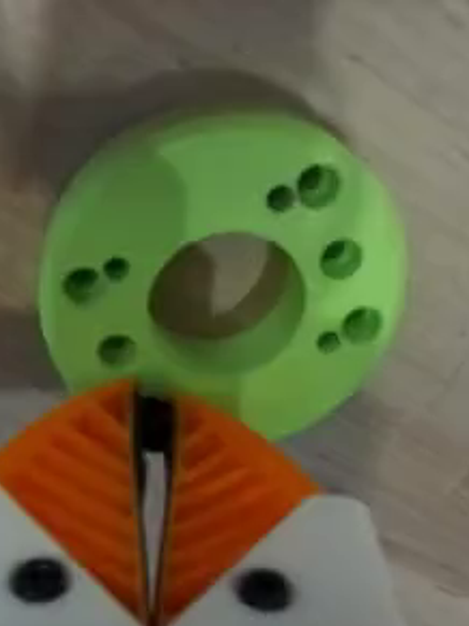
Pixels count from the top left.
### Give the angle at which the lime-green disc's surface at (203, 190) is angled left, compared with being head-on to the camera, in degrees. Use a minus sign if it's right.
-9

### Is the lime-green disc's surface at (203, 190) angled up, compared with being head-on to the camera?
no

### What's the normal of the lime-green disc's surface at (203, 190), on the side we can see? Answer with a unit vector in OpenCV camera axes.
x=0.19, y=0.41, z=-0.89

